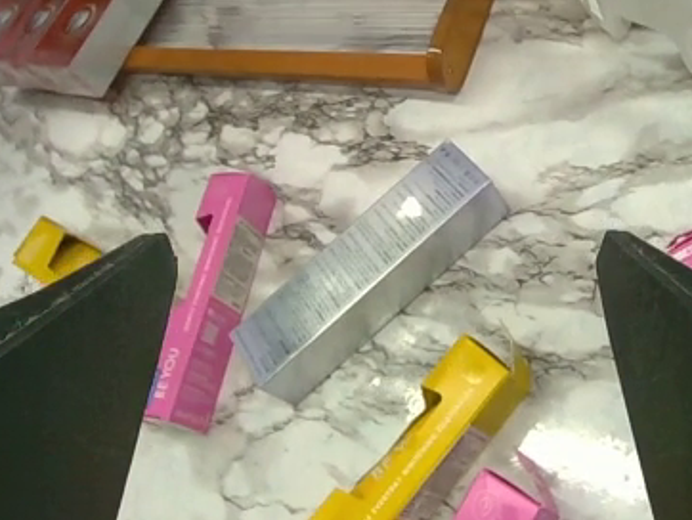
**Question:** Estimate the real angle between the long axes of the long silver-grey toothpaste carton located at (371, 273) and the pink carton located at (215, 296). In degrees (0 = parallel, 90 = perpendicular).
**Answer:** 43 degrees

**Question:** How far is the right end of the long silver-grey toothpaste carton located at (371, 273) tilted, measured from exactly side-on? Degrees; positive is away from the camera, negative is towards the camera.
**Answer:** -3

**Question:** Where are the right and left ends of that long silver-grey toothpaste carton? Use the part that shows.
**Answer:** (484, 174) and (252, 377)

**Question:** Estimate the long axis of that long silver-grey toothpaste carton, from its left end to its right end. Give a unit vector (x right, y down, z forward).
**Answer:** x=0.75, y=-0.65, z=-0.07

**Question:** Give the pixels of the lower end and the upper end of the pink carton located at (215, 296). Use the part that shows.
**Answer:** (175, 426) and (252, 175)

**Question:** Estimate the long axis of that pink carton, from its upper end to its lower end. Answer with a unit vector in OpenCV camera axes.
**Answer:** x=-0.21, y=0.92, z=-0.34

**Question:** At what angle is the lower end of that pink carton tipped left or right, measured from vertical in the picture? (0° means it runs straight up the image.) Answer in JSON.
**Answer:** {"direction": "left", "degrees": 17}

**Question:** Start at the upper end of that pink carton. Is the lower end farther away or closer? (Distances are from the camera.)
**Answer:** closer

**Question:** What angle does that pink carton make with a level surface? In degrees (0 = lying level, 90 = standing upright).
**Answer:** 0 degrees

